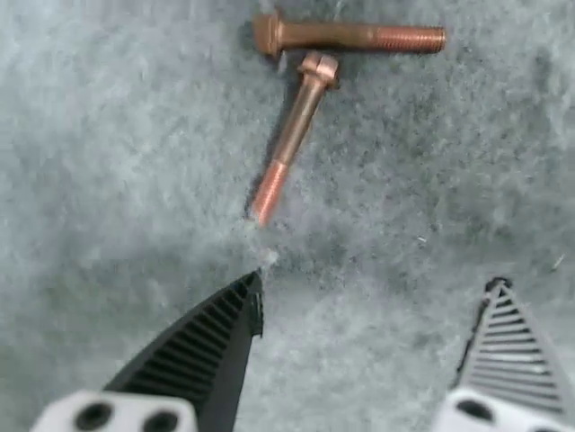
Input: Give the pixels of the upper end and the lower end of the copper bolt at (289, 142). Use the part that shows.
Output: (325, 54) and (255, 223)
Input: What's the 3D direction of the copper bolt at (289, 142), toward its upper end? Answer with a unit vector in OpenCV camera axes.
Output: x=0.39, y=-0.89, z=-0.23
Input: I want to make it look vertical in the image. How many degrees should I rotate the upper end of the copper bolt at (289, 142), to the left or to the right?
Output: Turn it 23 degrees left
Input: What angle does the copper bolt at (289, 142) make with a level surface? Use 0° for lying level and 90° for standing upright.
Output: 3 degrees
